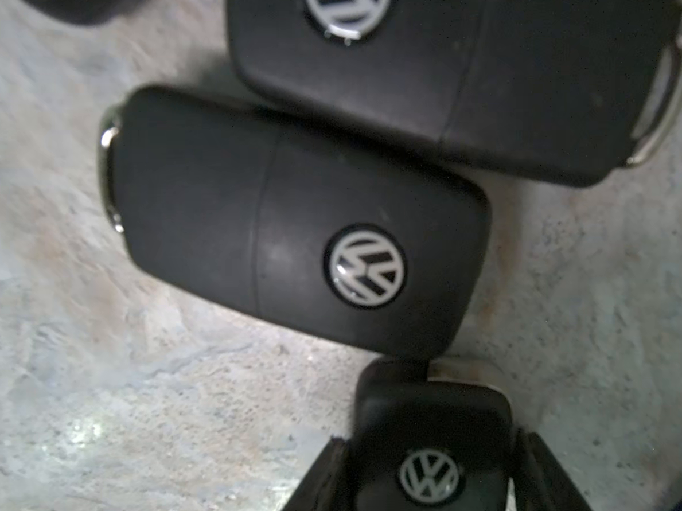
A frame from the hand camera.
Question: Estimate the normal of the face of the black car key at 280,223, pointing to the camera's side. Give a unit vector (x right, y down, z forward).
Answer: (-0.22, 0.17, -0.96)

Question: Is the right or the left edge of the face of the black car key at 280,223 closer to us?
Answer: right

